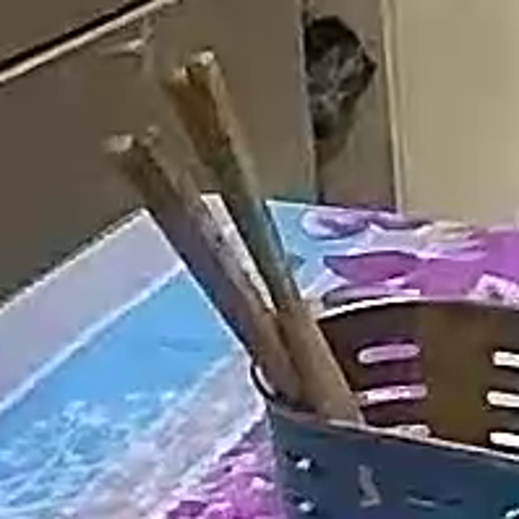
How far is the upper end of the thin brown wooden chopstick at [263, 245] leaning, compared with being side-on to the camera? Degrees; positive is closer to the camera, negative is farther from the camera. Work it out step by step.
Ends: upper [182, 59]; lower [343, 432]
Axis, lower to upper (right, down, forward): [-0.35, -0.80, -0.48]
Result: 29
